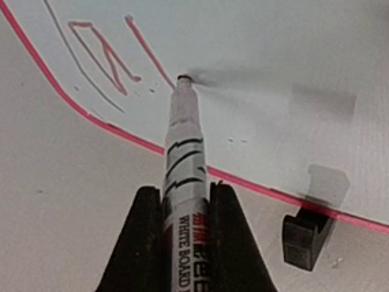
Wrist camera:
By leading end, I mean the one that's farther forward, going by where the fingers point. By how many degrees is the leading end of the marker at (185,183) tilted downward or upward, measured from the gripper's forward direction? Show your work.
Ends: upper (184,75); lower (187,291)
Axis, lower to upper (right, down, forward): (-0.03, -0.57, 0.82)
Fingers: (-0.01, -0.75, 0.66)
Result: 14 degrees down

